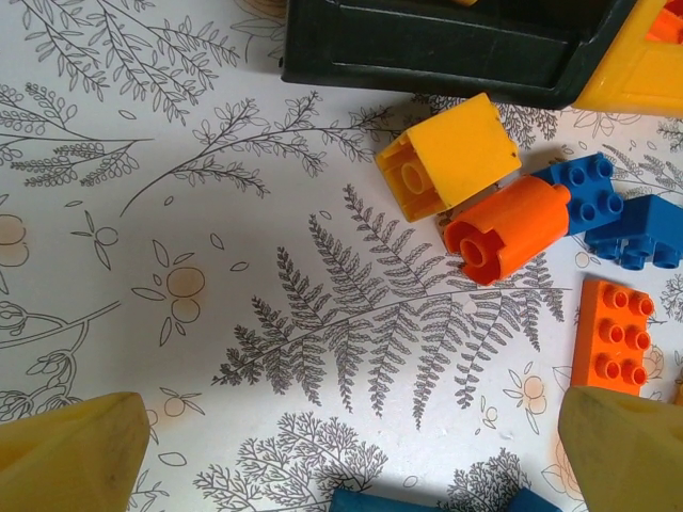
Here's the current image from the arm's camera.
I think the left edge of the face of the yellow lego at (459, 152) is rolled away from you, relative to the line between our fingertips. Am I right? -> No
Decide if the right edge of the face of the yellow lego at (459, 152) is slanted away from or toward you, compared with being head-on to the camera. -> Away from me
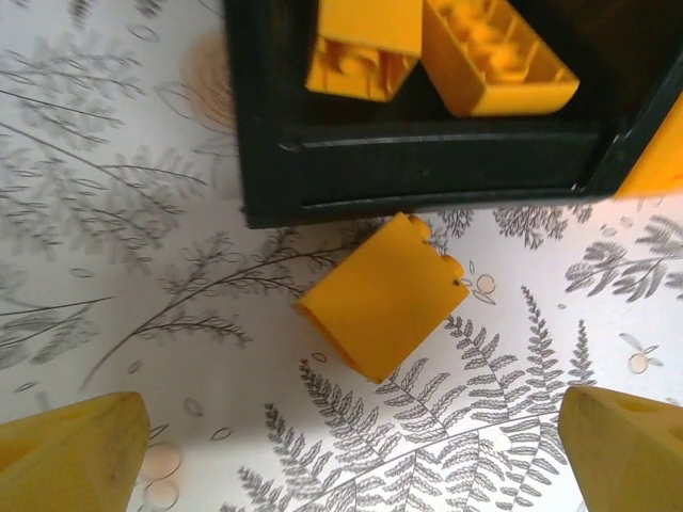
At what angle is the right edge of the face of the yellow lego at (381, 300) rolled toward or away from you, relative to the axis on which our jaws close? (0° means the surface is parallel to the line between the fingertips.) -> 12 degrees away from me
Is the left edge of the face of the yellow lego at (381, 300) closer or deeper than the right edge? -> Closer
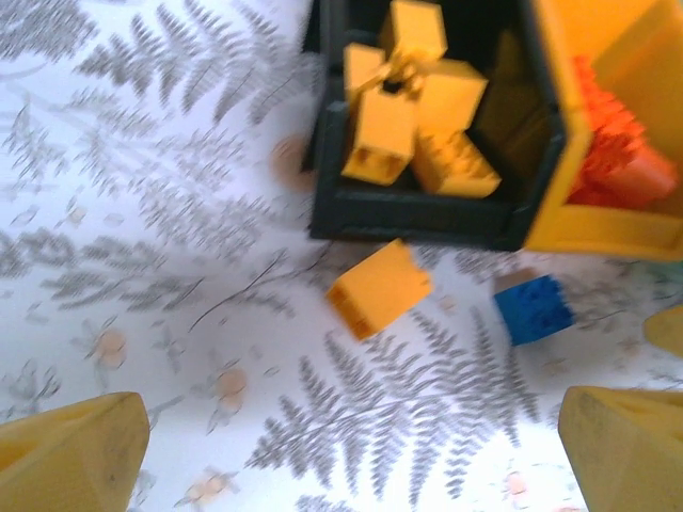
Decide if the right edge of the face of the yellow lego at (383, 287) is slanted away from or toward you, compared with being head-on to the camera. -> Away from me
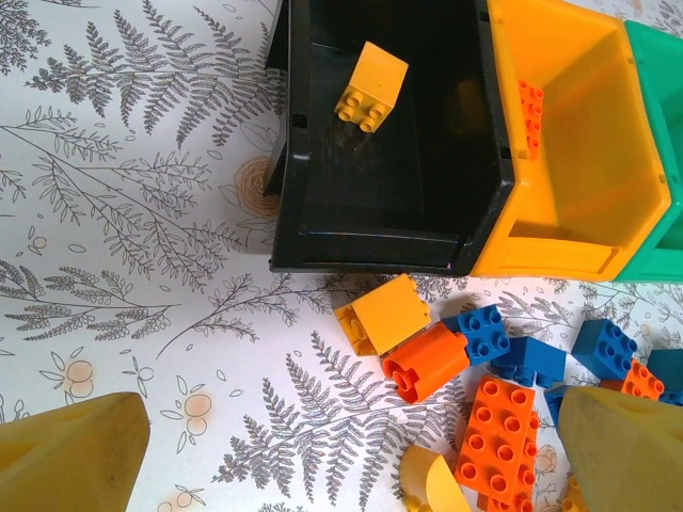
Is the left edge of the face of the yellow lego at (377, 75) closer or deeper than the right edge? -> Closer
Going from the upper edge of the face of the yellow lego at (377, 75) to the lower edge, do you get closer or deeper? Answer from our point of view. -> Closer
